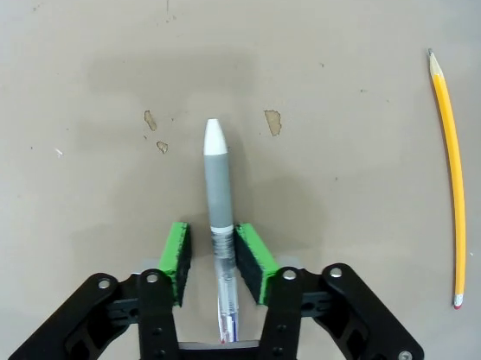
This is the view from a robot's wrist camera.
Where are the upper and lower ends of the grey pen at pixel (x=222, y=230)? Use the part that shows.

(x=212, y=119) and (x=231, y=342)

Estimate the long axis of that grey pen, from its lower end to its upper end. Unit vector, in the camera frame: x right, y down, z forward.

x=-0.07, y=-0.96, z=-0.27

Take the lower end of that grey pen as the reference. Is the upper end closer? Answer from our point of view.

yes

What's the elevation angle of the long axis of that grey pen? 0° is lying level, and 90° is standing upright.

0°

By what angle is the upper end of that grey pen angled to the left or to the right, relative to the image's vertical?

5° left

